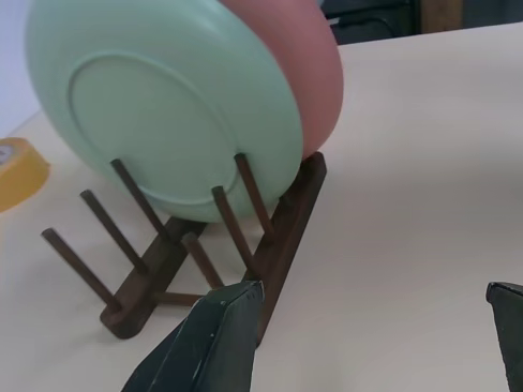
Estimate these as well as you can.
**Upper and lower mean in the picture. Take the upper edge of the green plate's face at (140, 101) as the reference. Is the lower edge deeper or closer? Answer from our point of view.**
deeper

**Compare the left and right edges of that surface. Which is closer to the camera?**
right

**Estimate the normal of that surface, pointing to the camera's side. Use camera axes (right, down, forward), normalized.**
x=-0.30, y=0.65, z=-0.70

